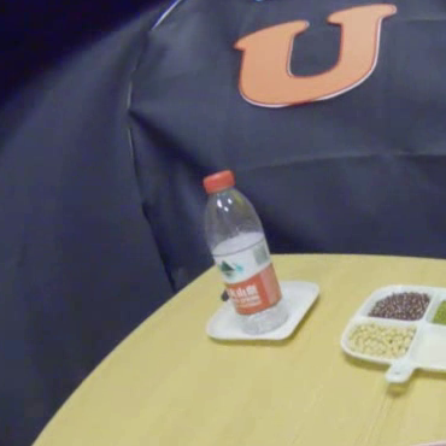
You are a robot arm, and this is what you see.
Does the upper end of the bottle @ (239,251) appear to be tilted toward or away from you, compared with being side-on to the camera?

toward

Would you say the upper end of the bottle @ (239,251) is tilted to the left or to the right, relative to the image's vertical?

left

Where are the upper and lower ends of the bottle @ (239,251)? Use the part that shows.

(218,172) and (269,331)

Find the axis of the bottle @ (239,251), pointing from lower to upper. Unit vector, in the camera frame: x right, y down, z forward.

(-0.31, -0.94, -0.10)

